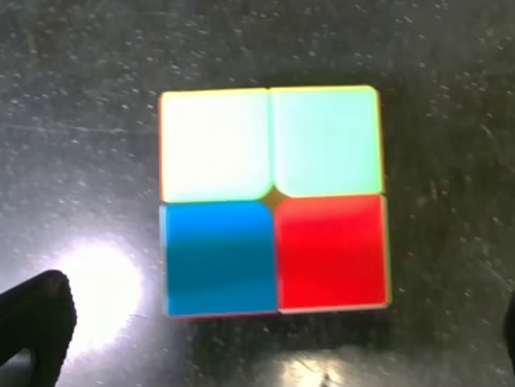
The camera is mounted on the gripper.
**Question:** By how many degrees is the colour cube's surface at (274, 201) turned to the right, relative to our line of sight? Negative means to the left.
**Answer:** 0

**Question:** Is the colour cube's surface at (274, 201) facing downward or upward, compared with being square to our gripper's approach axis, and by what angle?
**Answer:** 30 degrees upward

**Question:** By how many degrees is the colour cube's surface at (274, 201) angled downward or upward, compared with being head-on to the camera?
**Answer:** 5 degrees downward

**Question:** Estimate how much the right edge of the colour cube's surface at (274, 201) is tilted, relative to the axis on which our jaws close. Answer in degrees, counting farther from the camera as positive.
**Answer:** 2

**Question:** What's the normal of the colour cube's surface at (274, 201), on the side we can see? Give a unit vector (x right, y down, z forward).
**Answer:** (-0.04, 0.07, -1.00)

